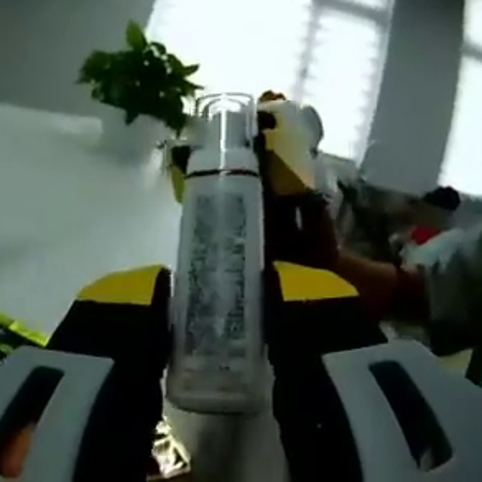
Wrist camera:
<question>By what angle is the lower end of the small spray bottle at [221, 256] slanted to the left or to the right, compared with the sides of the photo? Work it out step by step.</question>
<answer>Ends: lower [213, 413]; upper [227, 94]
Result: To the left by 3°.</answer>
